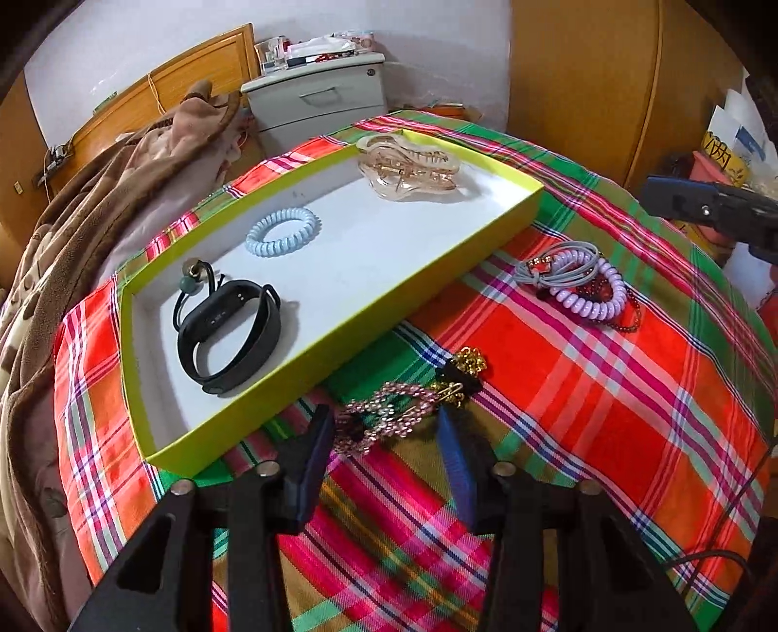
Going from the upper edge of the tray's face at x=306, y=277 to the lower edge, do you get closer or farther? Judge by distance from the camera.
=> closer
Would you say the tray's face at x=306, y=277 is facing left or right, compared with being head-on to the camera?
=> left
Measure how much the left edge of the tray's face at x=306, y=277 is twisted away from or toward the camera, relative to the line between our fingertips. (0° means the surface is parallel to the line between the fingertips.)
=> 6° away
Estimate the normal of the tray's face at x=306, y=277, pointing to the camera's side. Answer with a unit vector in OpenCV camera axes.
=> x=-0.08, y=-0.59, z=-0.81
